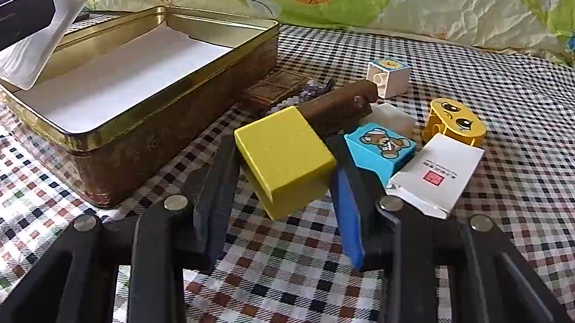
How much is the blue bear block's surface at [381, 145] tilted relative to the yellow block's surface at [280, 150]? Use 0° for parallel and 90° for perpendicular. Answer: 22 deg
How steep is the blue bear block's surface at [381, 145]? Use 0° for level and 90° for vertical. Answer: 1 deg
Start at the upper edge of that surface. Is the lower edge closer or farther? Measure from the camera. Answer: Closer
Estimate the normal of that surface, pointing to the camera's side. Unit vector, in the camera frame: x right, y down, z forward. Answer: (0.06, -0.78, -0.62)
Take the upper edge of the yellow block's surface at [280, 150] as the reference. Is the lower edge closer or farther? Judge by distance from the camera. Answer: Closer
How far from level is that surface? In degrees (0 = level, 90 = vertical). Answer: 21 deg
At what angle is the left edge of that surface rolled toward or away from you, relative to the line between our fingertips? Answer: Toward by 1 deg
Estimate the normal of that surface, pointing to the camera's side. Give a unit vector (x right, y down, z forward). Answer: (0.03, -0.49, -0.87)
